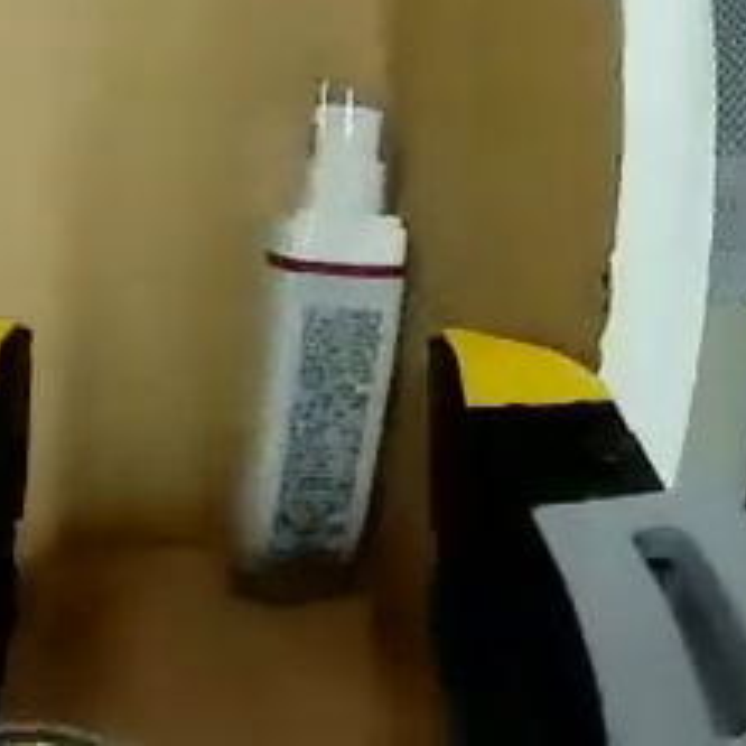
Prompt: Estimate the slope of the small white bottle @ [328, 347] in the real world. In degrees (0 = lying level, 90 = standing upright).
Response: 3°

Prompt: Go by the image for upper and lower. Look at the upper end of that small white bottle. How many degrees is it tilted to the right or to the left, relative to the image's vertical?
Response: 7° to the right

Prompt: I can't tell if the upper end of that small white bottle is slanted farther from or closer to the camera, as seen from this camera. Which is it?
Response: closer to the camera

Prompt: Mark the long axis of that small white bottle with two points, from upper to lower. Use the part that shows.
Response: [354, 90] and [290, 596]

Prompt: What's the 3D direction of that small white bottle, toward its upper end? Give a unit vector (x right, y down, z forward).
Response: [0.11, -0.97, -0.22]

